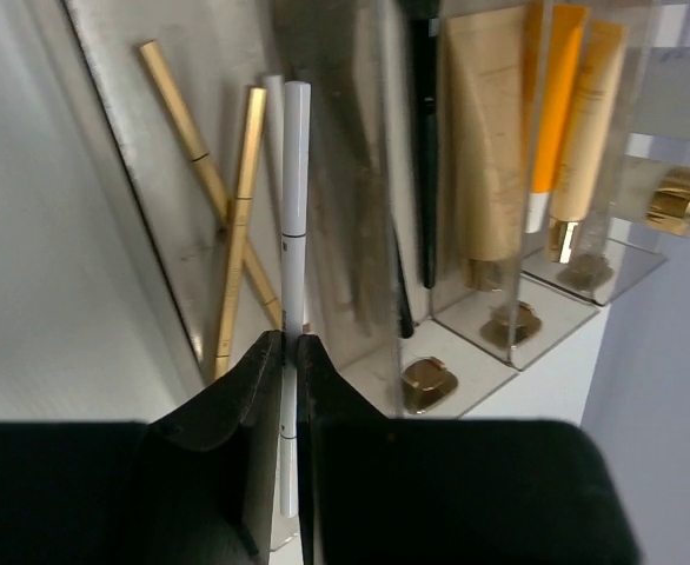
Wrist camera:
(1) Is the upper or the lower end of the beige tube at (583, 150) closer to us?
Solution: The upper end
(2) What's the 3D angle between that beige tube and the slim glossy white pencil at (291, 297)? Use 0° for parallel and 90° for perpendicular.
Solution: 14°
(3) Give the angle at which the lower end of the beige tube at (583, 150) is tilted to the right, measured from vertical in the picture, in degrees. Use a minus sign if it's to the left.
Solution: -13
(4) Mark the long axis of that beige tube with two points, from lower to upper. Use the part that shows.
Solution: (558, 262) and (613, 19)
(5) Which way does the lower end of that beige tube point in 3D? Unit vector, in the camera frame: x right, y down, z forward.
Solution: [0.08, 0.81, 0.59]
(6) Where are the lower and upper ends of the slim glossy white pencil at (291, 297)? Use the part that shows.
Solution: (285, 516) and (298, 81)
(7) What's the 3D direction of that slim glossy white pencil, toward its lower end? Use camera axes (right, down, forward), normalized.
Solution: [-0.08, 0.91, 0.42]
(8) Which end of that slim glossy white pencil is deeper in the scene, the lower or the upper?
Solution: The lower end
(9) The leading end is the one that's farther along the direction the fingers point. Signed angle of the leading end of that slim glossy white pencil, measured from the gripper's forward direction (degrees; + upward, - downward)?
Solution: 65
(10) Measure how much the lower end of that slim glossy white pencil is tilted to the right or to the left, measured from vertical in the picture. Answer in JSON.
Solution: {"direction": "left", "degrees": 2}
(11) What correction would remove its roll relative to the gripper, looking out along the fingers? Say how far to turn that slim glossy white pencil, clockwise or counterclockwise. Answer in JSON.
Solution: {"turn": "CCW", "degrees": 2}
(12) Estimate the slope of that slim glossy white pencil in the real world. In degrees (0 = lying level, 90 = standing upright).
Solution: 0°
